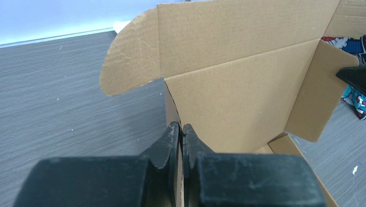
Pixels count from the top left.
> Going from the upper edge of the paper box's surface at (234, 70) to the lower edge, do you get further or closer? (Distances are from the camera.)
Further
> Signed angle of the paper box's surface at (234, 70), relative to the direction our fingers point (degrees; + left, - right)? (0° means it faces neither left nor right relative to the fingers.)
-32
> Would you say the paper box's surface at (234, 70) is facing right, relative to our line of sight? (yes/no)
Yes
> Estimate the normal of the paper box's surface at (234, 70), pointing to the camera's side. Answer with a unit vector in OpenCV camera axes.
[0.52, 0.51, -0.69]
